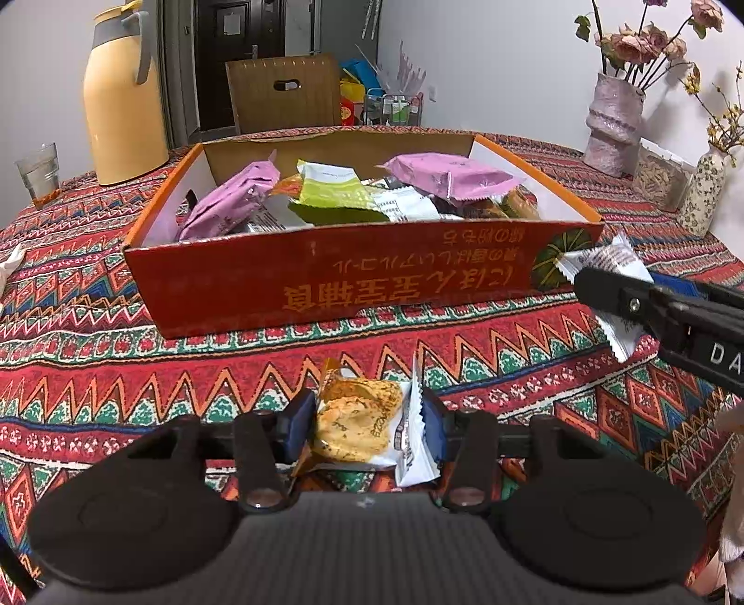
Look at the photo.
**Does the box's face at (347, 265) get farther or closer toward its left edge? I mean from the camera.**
closer

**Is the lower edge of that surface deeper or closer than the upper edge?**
deeper

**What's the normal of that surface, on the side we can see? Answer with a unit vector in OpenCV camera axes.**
x=0.22, y=0.68, z=-0.70

